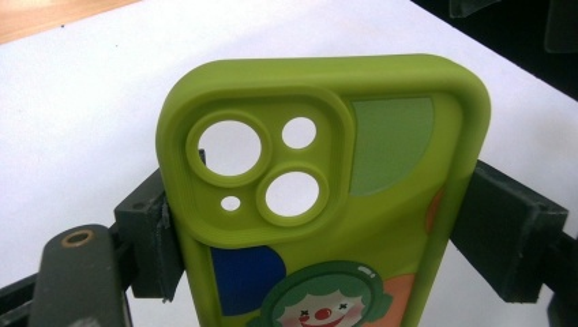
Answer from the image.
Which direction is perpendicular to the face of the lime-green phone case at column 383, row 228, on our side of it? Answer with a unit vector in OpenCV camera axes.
[0.15, 0.44, -0.88]

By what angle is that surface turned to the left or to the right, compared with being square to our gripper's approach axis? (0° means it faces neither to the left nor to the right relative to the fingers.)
Right by 9°.

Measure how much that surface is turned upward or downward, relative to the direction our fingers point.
Down by 9°.

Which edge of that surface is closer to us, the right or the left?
Left.

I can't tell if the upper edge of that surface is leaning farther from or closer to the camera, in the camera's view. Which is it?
Closer.

